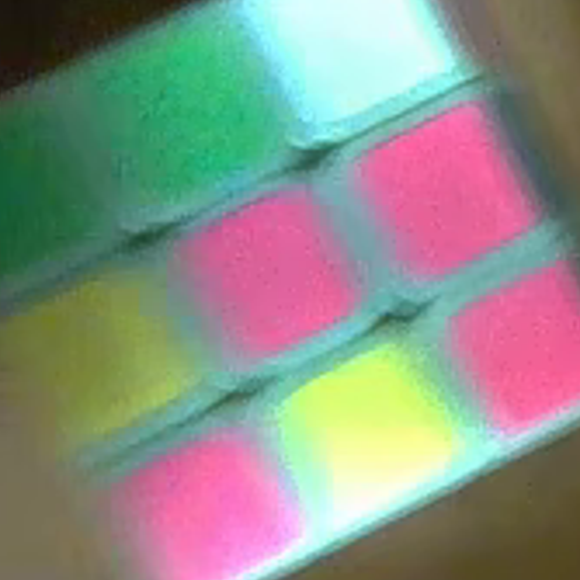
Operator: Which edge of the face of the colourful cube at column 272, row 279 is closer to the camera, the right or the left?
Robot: the right edge
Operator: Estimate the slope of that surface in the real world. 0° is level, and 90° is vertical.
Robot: 2°
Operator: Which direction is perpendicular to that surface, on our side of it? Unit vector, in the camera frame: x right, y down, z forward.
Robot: x=-0.26, y=0.11, z=-0.96
